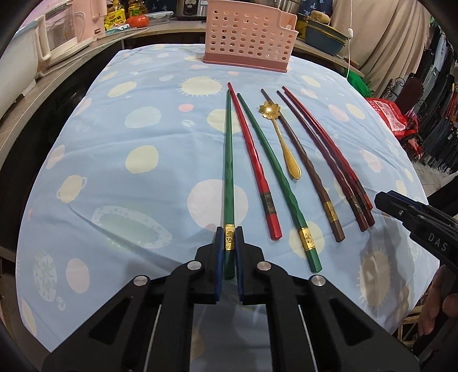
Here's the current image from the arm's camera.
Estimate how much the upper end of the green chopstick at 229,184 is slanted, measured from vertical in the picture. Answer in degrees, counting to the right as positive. 0
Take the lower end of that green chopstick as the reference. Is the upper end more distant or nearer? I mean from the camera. More distant
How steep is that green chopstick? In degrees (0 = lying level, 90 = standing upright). 1 deg
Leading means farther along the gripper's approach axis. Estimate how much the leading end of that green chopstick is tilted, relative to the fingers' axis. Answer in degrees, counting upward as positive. 43
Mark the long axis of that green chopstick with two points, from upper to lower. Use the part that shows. 228,89 and 229,279
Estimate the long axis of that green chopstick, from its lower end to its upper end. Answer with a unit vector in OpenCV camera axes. (-0.01, -0.85, 0.53)
